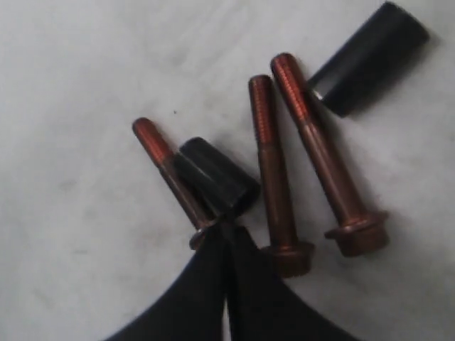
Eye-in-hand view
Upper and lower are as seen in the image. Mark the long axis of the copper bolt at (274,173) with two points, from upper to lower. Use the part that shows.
(258,75) and (291,276)
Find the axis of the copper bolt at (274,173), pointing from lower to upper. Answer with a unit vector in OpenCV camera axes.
x=-0.13, y=-0.98, z=0.16
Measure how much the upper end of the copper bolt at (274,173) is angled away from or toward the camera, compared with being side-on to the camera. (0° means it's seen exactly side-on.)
away by 8°
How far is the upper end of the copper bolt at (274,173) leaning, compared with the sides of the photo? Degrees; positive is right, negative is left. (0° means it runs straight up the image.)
-9
